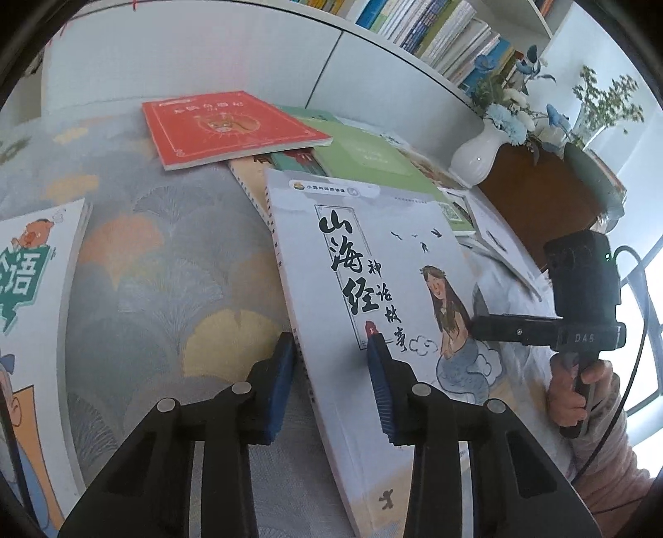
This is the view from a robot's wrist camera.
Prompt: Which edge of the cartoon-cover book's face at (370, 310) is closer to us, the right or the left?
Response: The left edge.

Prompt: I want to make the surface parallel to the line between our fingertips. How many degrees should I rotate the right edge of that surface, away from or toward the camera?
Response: Turn it toward the camera by 23°.

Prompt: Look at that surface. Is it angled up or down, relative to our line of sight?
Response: Up.

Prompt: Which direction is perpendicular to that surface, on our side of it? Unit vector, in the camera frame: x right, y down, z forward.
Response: x=0.41, y=-0.50, z=-0.76

